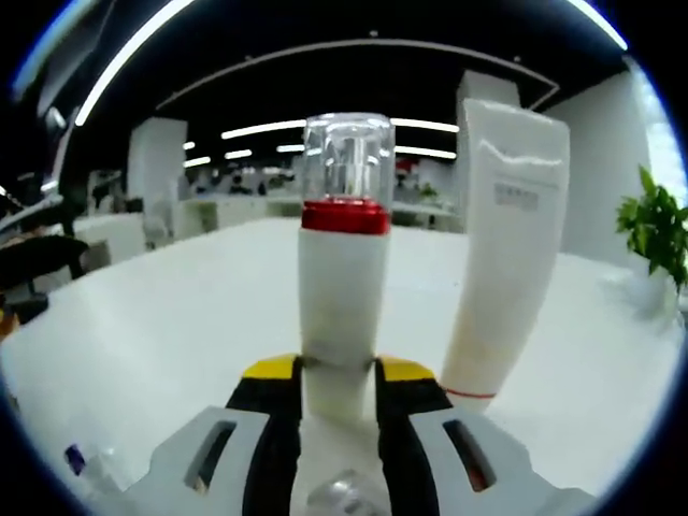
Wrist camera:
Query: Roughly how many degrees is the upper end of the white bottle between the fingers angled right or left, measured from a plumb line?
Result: 1 degree left
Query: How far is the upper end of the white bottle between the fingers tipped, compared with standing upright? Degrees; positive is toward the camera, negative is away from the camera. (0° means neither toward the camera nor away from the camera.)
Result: -4
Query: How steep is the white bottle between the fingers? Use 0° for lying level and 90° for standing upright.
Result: 86 degrees
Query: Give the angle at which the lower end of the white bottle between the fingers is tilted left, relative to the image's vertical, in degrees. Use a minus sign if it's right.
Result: 1
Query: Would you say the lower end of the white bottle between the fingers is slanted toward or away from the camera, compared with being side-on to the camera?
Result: away
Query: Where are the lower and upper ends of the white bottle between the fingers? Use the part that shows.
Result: (x=336, y=418) and (x=343, y=113)
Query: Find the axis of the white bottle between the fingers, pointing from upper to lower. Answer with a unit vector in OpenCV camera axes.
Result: [-0.03, 0.97, 0.23]
